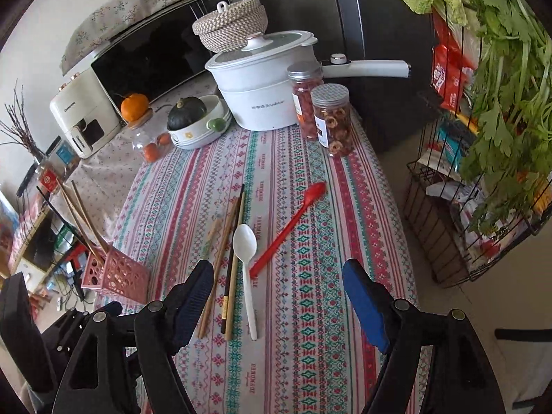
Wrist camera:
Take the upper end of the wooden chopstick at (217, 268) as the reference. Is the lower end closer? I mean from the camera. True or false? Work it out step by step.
Ends: lower (202, 339); upper (235, 197)
Axis, upper to lower (right, down, forward): x=-0.13, y=0.83, z=-0.53
Result: true
